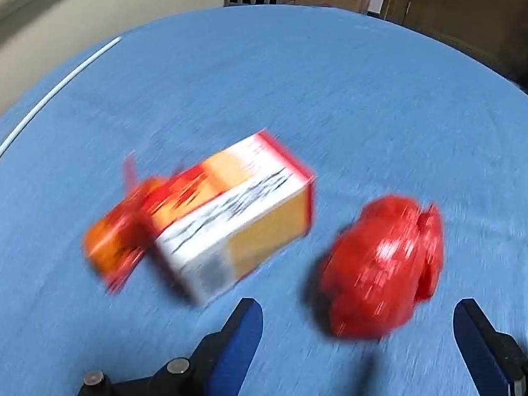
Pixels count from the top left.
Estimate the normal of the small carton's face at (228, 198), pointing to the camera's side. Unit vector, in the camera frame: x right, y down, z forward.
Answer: [0.02, -0.59, -0.81]
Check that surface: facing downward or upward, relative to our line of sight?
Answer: upward
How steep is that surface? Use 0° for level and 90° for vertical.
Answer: 4 degrees
